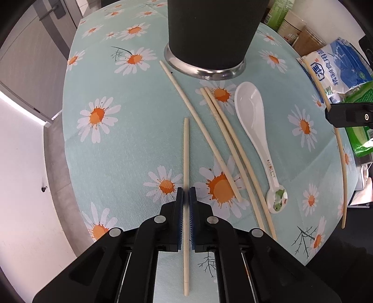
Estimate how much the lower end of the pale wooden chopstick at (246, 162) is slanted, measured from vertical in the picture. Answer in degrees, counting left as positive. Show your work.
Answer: Ends: lower (275, 240); upper (206, 88)
Result: -24
